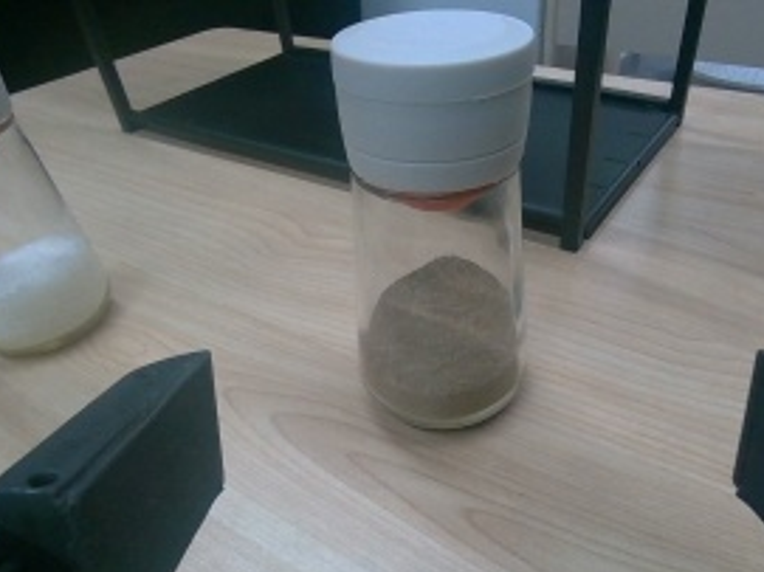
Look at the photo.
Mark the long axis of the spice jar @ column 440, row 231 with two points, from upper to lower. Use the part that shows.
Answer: column 434, row 14 and column 445, row 427
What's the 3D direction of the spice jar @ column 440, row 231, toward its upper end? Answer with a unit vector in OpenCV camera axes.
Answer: x=-0.08, y=-0.81, z=-0.59
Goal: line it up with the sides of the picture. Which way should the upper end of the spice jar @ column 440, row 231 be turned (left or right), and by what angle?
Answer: turn it 2° right
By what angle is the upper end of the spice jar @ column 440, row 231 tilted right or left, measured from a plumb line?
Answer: 0°
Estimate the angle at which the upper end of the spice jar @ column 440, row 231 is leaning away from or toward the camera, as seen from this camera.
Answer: 35° toward
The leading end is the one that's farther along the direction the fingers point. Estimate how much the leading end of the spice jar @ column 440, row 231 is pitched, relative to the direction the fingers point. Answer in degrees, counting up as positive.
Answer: -67
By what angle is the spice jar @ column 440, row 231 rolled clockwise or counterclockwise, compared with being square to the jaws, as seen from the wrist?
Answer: 3° counterclockwise
